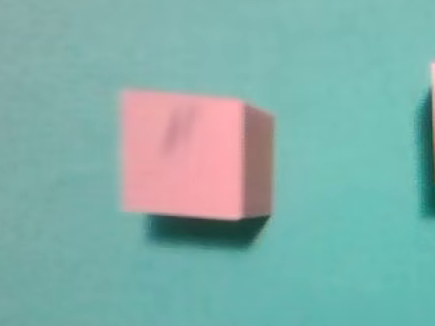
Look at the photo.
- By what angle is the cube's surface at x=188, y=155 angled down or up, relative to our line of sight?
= down by 3 deg
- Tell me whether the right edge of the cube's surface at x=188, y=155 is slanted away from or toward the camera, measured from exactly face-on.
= toward the camera
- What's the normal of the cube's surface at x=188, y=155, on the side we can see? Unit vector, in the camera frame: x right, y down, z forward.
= (-0.33, 0.06, -0.94)
